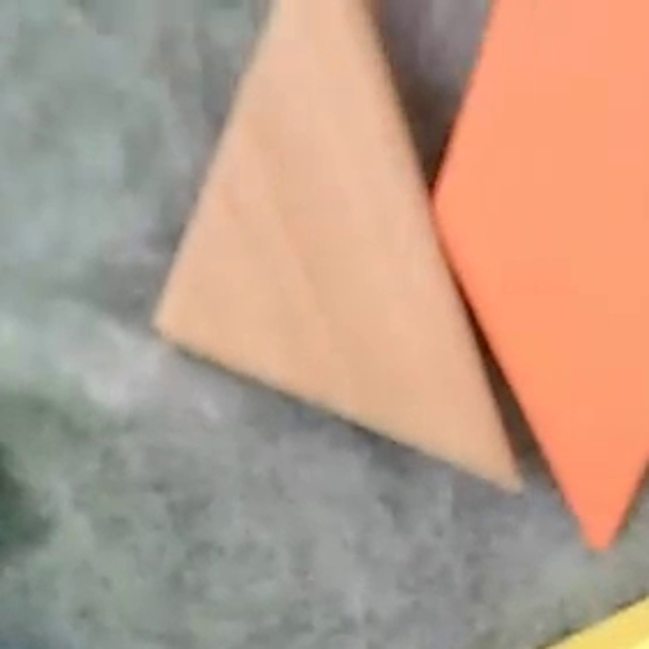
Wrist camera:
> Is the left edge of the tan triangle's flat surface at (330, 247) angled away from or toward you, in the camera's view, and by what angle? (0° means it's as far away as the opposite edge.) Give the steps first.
Normal (right, down, forward): [-0.06, 0.32, -0.95]
Result: away by 3°
